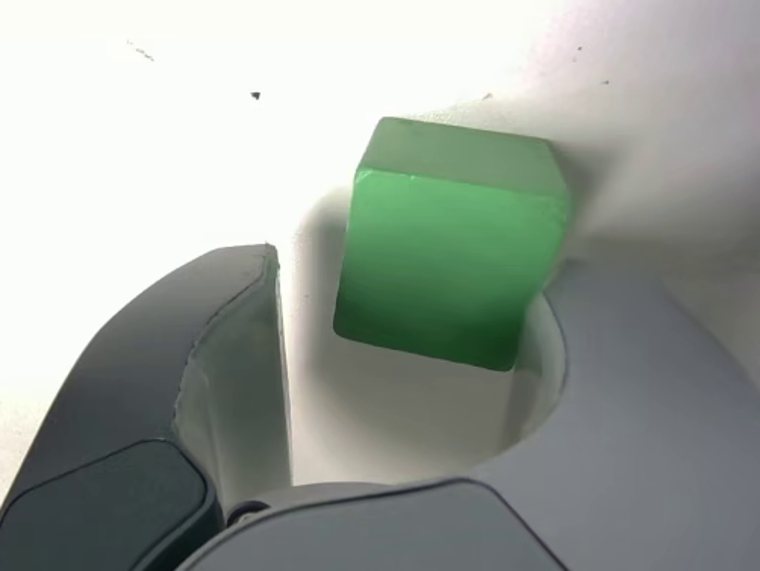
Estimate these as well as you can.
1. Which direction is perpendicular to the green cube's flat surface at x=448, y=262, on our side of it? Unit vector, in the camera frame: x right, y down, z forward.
(-0.12, 0.36, -0.92)
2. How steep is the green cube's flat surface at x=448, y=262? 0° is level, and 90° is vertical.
7°.
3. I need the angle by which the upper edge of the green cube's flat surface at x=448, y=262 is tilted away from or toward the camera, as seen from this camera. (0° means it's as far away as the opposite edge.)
19° toward.
